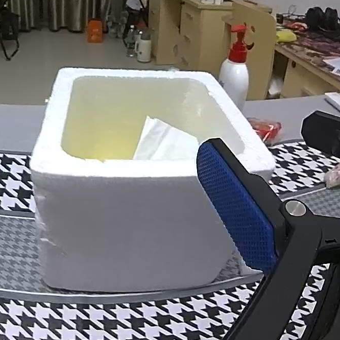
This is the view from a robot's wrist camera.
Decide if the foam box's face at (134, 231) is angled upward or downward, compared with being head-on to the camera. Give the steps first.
Normal (right, down, forward): (0.18, 0.64, -0.74)
Result: Down.

